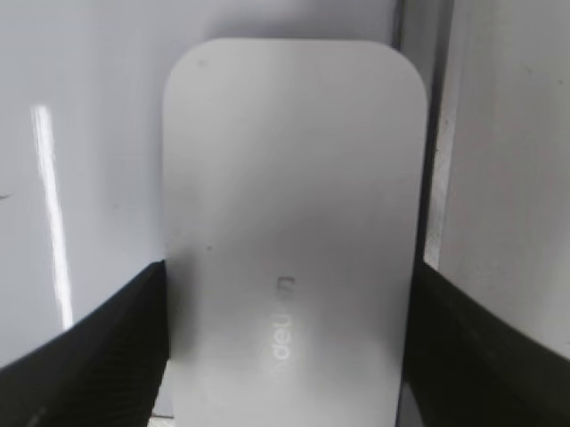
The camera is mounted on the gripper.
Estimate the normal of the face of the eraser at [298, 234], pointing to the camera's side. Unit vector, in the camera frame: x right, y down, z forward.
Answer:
[-0.03, 0.19, -0.98]
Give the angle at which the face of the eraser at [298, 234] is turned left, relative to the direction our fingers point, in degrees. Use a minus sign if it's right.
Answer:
3
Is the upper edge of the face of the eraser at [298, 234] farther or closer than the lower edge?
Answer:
closer
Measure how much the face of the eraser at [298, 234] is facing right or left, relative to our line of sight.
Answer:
0 degrees
